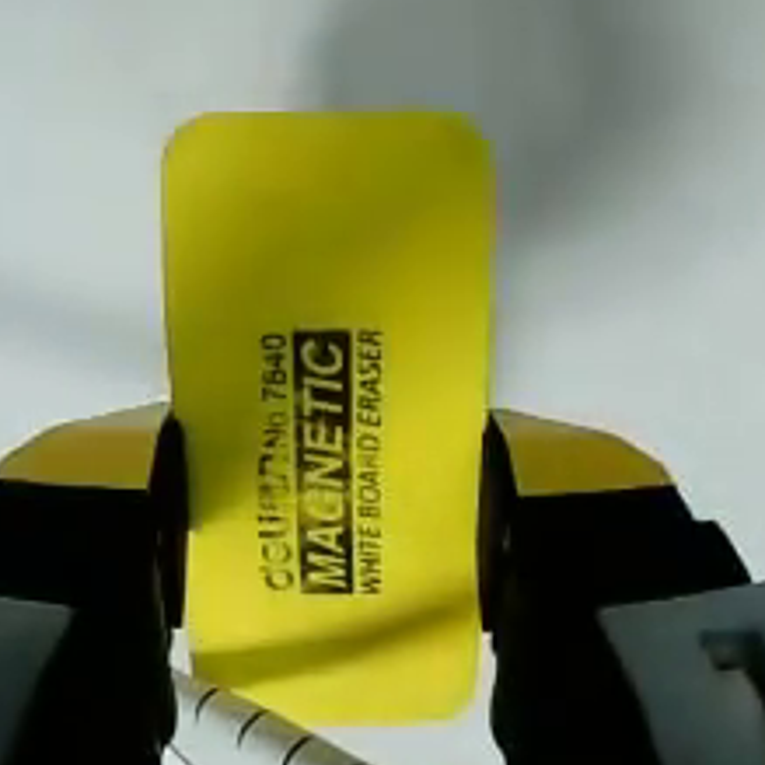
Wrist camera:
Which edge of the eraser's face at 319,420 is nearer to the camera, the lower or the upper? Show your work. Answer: Normal (right, down, forward): x=0.03, y=0.22, z=-0.97
Result: Upper
